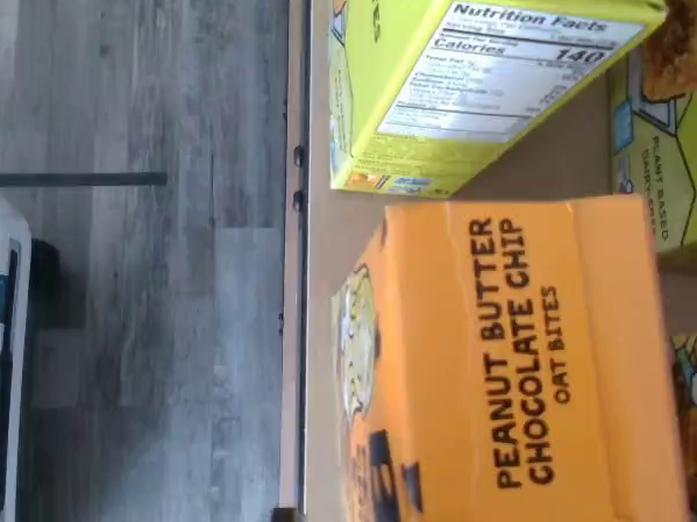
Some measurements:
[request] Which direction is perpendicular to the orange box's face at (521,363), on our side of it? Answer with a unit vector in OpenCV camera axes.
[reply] [0.02, -0.19, -0.98]
